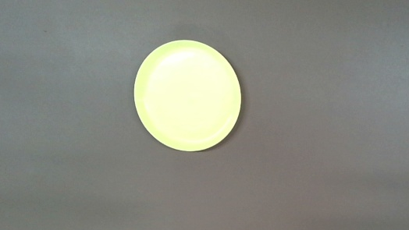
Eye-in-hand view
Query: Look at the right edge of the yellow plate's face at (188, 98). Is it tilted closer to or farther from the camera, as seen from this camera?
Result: Closer to the camera
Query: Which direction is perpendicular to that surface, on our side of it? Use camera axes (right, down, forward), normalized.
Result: (-0.16, 0.04, -0.99)
